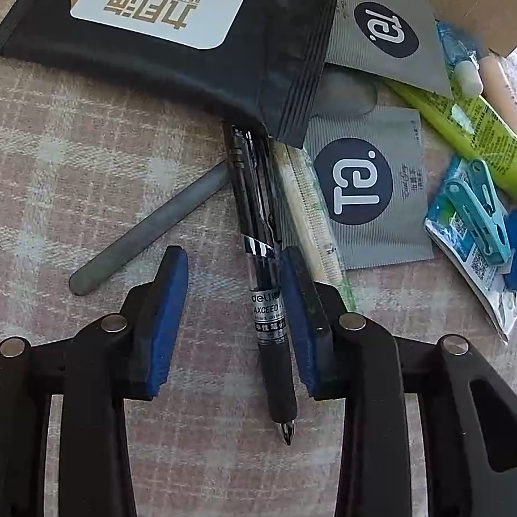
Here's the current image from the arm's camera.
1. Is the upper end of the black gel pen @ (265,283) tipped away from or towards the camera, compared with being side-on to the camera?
towards
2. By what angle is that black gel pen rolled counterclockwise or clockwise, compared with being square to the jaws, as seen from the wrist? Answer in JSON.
{"direction": "counterclockwise", "degrees": 9}
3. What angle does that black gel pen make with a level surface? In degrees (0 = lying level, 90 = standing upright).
2 deg
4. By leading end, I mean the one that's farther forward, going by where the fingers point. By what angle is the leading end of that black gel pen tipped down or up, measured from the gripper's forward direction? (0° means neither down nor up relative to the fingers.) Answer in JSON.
{"direction": "up", "degrees": 65}
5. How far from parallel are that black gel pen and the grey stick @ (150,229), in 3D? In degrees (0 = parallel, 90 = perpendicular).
59 deg
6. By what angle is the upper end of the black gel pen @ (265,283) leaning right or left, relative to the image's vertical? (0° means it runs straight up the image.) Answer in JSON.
{"direction": "left", "degrees": 7}
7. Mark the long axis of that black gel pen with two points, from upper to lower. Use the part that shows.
(243,119) and (285,444)
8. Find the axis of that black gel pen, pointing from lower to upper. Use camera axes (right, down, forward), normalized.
x=-0.13, y=-0.99, z=-0.11
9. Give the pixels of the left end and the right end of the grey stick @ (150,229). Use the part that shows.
(71,290) and (229,167)
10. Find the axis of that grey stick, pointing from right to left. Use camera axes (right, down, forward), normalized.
x=-0.75, y=0.65, z=-0.15
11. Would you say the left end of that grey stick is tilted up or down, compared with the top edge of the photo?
down
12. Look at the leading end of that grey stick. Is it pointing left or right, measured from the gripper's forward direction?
right
